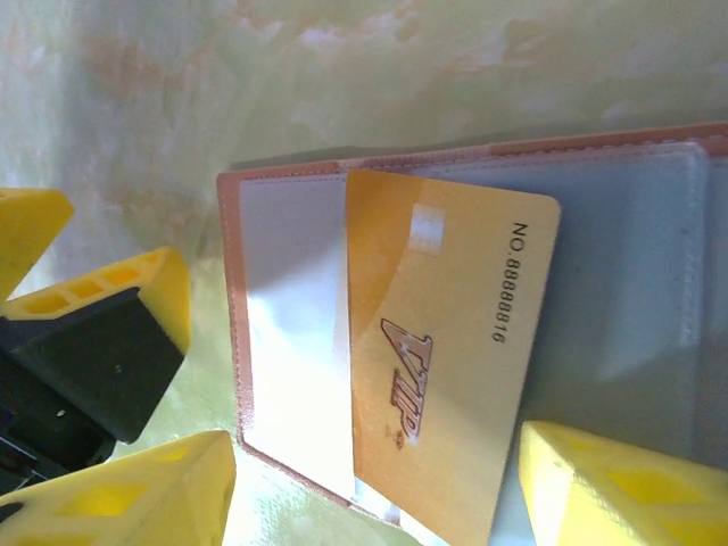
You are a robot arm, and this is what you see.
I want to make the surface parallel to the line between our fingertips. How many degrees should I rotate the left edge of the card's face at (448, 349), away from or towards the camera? turn it 39 degrees towards the camera
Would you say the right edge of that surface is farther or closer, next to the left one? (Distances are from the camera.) closer
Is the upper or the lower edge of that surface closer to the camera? upper
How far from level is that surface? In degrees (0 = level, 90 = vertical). 2 degrees
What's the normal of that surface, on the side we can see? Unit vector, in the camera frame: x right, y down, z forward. [-0.65, 0.15, -0.75]
